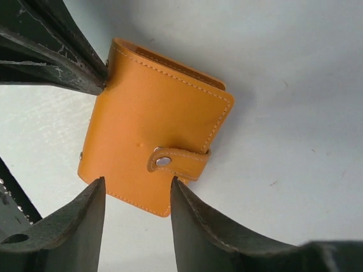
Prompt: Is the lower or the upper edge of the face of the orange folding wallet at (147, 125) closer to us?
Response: upper

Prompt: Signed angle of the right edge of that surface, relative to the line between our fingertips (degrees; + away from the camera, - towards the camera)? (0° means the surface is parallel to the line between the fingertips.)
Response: -14

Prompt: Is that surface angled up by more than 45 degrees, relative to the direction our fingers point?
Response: no

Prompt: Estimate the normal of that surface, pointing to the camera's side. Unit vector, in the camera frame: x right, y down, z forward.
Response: x=-0.11, y=0.43, z=-0.90

